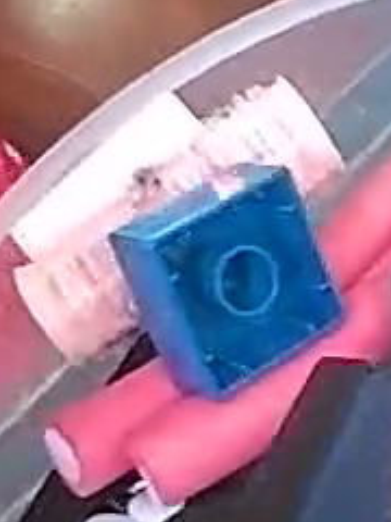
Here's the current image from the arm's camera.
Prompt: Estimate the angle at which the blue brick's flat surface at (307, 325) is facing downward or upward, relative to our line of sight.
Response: downward by 9°

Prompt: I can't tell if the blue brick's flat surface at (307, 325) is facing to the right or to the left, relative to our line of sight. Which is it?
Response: to the right

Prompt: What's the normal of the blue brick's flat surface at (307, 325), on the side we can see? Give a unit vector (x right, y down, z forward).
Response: [0.24, 0.12, -0.96]

